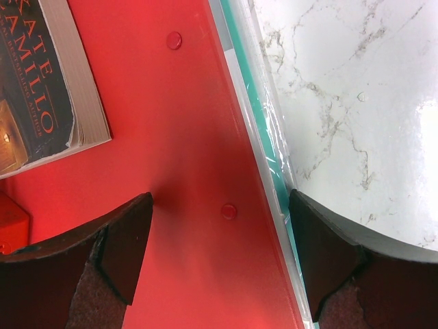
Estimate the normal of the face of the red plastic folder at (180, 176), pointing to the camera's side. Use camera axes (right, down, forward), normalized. [-0.32, 0.19, -0.93]
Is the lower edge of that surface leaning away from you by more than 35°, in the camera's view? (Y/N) N
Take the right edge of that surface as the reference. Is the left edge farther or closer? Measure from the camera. Farther.
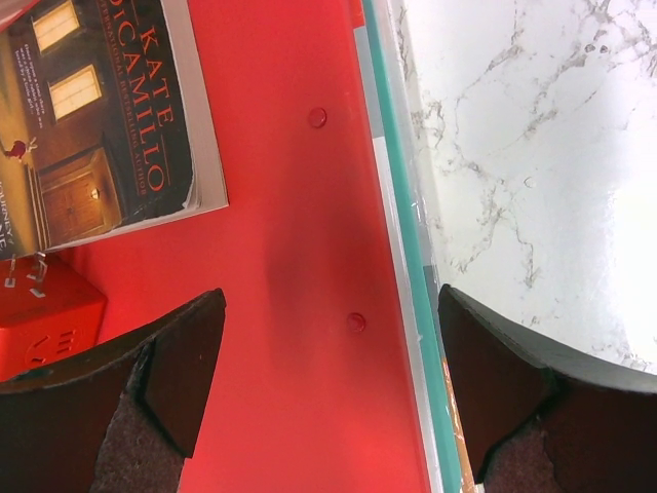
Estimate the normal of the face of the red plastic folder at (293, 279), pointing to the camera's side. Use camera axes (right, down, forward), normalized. [-0.46, 0.14, -0.88]
